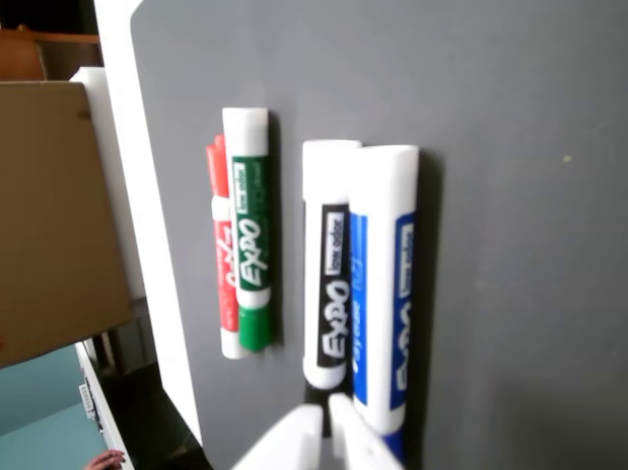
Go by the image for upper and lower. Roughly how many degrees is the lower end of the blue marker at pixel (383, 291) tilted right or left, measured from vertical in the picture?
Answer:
left by 2°
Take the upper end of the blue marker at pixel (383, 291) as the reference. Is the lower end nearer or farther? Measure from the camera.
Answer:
farther
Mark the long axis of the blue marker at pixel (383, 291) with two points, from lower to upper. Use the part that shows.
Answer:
(378, 458) and (388, 145)
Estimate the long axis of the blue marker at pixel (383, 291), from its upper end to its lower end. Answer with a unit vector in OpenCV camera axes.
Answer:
[0.03, 0.95, 0.31]
